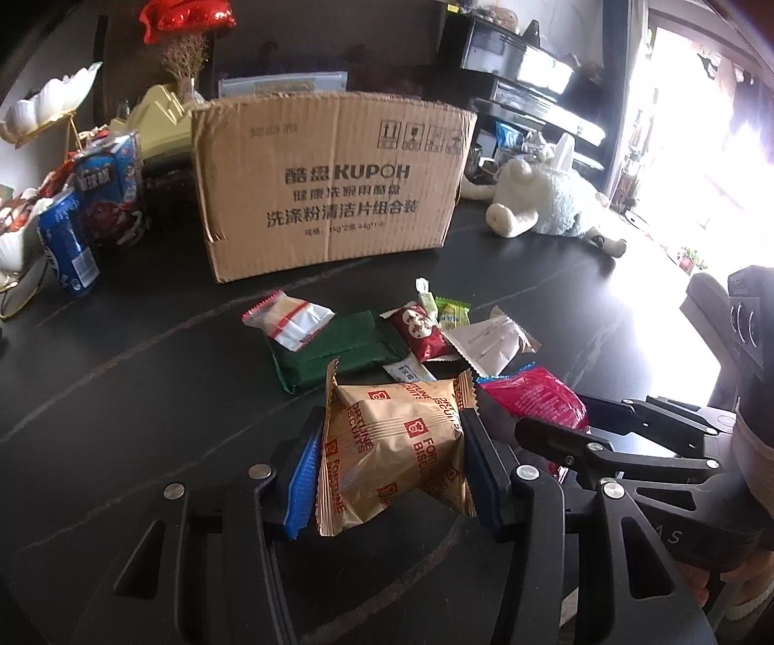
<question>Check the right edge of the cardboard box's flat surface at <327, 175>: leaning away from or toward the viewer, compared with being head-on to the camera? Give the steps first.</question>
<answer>Normal (right, down, forward): x=0.41, y=0.69, z=-0.60
Result: Away</answer>
